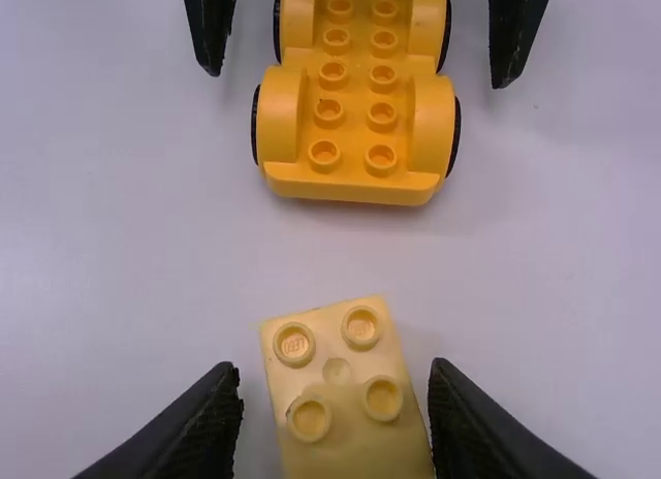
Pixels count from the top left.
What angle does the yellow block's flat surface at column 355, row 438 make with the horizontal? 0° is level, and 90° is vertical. 3°
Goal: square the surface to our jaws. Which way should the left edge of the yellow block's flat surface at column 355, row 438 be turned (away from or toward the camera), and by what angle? turn it 1° away from the camera
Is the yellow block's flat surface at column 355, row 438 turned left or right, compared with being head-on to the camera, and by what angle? 3° right
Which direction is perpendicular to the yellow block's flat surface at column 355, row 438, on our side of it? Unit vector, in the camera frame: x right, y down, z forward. x=0.00, y=-0.38, z=-0.93
